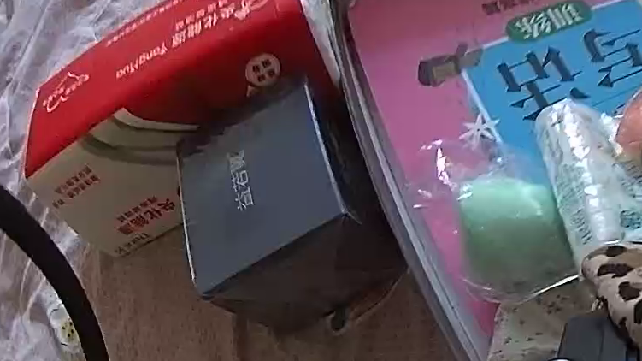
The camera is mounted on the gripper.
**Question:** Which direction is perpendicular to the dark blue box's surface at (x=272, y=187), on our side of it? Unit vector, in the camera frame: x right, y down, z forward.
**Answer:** (-0.42, -0.43, -0.80)

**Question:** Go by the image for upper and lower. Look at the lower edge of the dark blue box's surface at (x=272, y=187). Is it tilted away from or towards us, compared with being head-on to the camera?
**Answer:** Towards.

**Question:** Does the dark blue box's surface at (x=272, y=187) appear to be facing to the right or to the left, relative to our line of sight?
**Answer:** Left.

